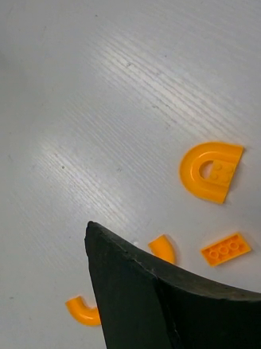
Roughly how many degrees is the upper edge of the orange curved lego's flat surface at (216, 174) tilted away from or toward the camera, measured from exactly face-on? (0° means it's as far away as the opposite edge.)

0°

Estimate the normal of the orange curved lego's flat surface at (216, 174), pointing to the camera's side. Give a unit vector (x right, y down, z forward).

[-0.28, 0.00, -0.96]

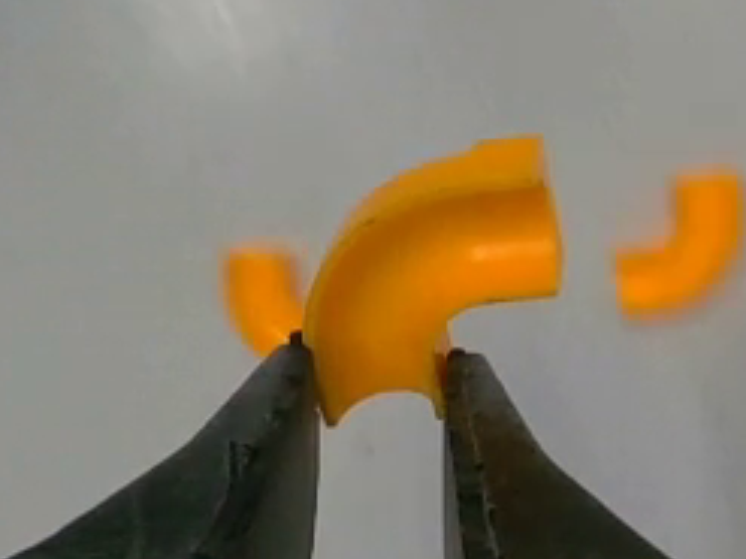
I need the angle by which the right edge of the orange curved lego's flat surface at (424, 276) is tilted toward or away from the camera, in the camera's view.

8° toward the camera

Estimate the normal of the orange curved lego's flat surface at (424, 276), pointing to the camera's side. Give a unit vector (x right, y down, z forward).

[-0.18, 0.17, -0.97]

